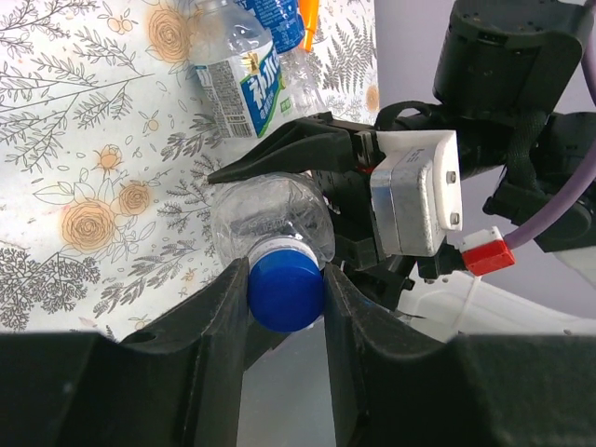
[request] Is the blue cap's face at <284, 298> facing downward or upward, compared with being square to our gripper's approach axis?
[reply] upward
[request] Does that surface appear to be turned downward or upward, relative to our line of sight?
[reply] downward
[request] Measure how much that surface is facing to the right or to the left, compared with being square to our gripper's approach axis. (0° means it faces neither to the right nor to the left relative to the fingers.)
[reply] to the right by 9 deg
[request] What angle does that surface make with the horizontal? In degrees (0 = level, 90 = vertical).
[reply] 44 deg
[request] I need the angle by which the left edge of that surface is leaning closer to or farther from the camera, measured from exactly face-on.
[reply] closer to the camera by 7 deg
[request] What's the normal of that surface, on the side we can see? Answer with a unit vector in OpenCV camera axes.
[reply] [0.14, 0.19, -0.97]
